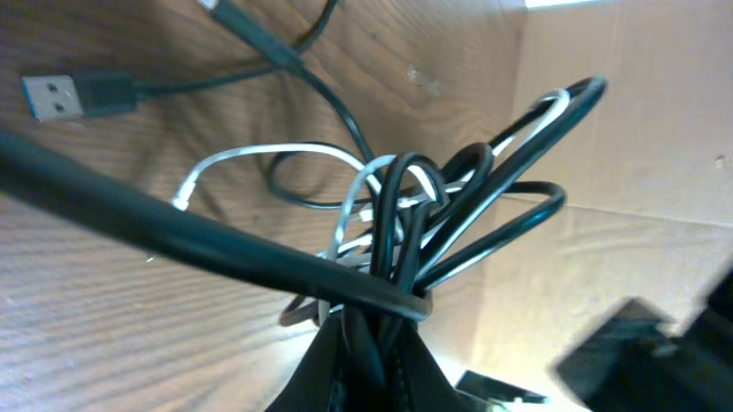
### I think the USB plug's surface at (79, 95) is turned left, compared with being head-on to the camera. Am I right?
nope

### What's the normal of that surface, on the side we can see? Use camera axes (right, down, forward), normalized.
[0.85, 0.17, -0.50]

